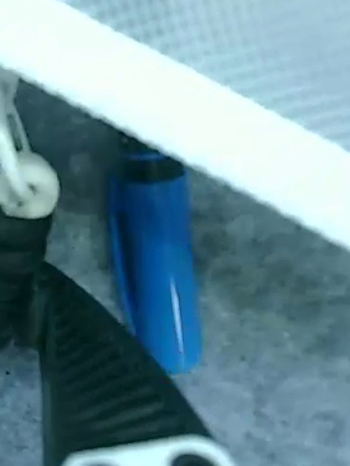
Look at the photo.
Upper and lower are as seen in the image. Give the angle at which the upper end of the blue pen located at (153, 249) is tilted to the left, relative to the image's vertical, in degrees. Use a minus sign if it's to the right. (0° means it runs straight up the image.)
9
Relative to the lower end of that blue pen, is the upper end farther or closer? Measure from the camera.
closer
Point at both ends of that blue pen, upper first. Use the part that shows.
(135, 135) and (173, 373)
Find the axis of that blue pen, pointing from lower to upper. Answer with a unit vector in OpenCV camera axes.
x=-0.12, y=-0.93, z=-0.35
